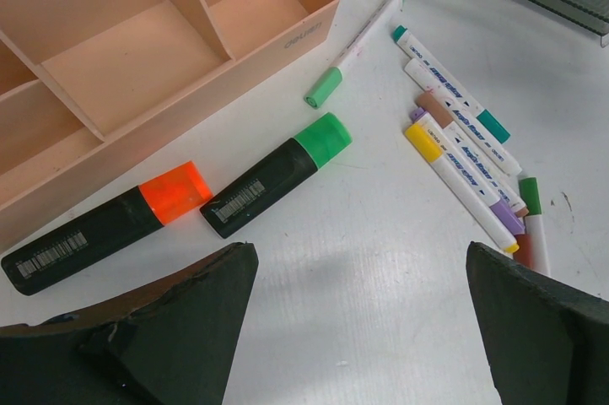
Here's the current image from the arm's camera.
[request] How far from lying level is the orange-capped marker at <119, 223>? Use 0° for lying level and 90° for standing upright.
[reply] 2 deg
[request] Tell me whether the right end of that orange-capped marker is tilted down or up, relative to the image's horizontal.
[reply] up
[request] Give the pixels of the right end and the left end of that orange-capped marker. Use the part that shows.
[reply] <201, 176> and <12, 283>
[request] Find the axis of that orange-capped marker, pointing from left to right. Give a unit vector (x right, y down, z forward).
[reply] (0.83, -0.53, 0.18)
